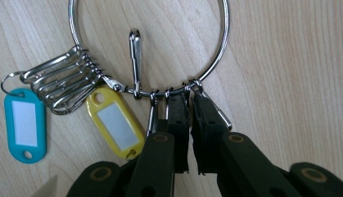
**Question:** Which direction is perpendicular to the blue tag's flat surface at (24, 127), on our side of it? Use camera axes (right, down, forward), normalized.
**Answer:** (0.04, 0.20, -0.98)

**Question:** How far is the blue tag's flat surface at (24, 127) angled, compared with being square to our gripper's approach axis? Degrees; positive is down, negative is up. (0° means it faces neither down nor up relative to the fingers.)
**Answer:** -6

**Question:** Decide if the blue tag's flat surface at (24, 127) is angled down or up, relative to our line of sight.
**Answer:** down

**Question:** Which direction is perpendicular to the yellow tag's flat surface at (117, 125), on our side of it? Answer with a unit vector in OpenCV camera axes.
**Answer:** (0.06, 0.17, -0.98)

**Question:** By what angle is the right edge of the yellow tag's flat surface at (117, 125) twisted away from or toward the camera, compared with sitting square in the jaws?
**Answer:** away by 4°

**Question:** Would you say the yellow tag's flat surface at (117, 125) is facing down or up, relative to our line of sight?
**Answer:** down

